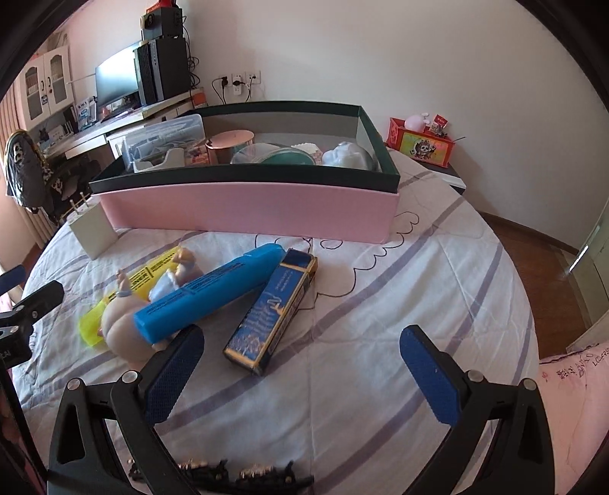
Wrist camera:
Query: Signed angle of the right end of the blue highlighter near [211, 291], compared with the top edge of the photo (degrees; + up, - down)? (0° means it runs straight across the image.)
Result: 29
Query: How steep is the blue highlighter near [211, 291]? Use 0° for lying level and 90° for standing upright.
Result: 20 deg
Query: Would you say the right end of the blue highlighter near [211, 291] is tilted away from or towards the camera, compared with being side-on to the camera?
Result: away
